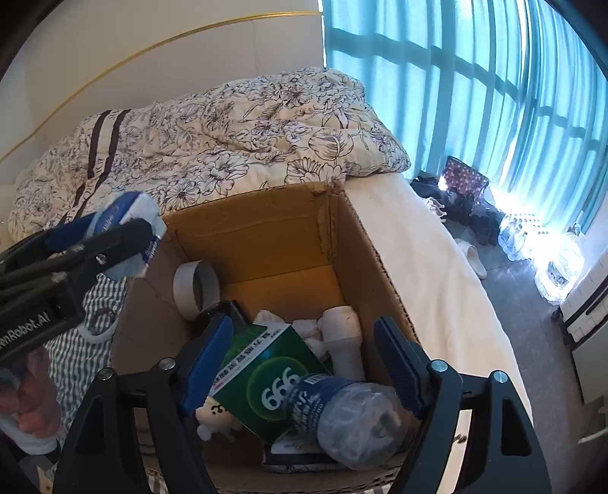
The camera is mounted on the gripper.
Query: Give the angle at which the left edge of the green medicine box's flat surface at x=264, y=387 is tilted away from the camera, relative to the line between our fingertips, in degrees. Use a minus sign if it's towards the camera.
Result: -23
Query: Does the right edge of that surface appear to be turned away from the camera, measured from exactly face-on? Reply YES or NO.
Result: YES
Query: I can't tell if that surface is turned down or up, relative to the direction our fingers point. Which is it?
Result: Up.
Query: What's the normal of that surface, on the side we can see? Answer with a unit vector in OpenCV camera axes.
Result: [0.40, -0.28, -0.87]
